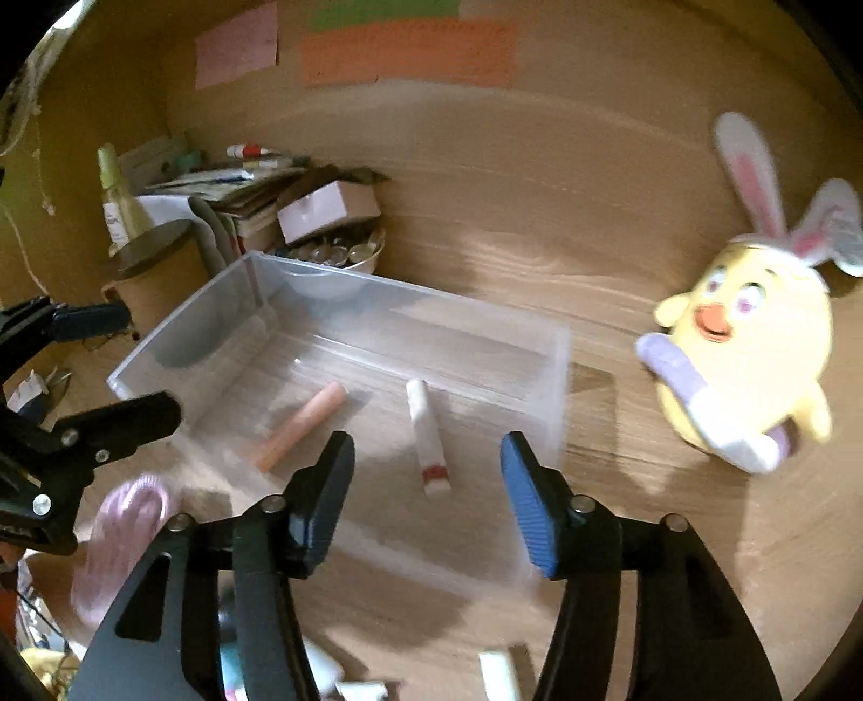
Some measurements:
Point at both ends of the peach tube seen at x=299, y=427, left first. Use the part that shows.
x=254, y=466 and x=344, y=388
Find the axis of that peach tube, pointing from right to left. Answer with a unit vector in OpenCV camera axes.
x=-0.68, y=0.60, z=-0.41
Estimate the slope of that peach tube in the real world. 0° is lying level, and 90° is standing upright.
10 degrees.
